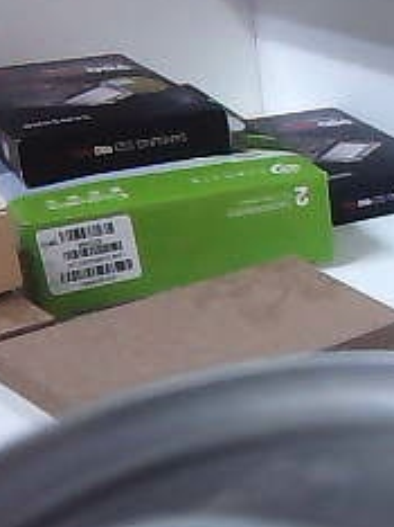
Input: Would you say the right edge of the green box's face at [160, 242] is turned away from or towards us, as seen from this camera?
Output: Away
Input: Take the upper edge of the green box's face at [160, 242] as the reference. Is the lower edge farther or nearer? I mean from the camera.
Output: Farther
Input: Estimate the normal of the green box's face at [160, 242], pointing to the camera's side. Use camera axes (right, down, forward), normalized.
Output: x=0.33, y=0.31, z=-0.89
